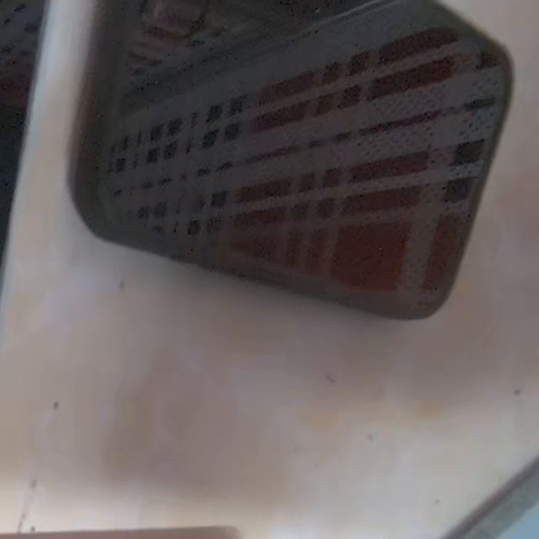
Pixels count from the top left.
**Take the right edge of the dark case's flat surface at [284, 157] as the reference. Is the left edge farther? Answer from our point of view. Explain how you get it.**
Normal (right, down, forward): x=0.81, y=0.04, z=-0.59
Result: nope

